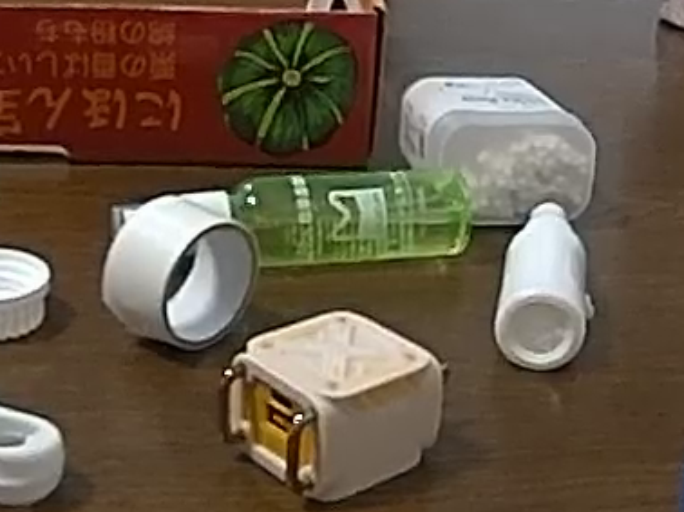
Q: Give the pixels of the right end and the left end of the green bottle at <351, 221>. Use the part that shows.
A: <473, 217> and <229, 224>
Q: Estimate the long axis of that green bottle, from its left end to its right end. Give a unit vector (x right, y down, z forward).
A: x=0.96, y=-0.03, z=0.27
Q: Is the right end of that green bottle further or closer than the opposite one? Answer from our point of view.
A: Further
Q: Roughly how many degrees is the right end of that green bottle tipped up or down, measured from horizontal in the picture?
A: Up by 2 deg
